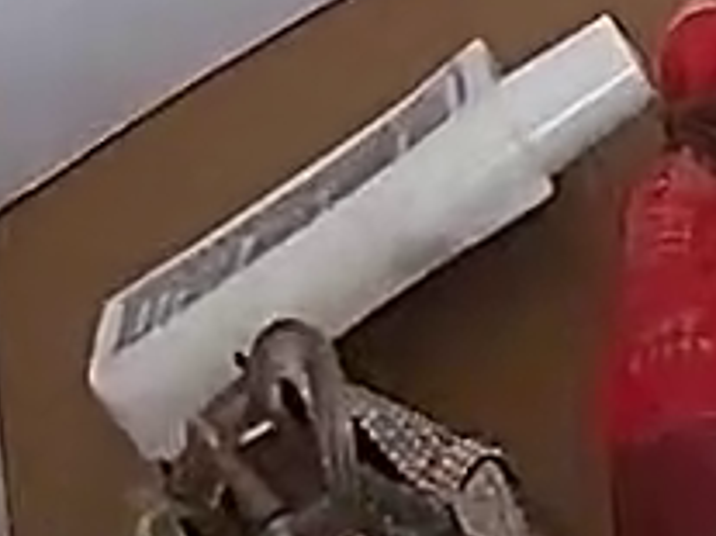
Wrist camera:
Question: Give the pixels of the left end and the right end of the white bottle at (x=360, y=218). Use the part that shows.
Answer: (x=92, y=388) and (x=635, y=54)

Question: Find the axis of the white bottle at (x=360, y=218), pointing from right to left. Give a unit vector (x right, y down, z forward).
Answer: [-0.85, 0.49, 0.20]

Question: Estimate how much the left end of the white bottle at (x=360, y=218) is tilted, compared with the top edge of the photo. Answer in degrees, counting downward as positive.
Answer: 32

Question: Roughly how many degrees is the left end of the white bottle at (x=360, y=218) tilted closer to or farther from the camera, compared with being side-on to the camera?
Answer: farther by 11 degrees

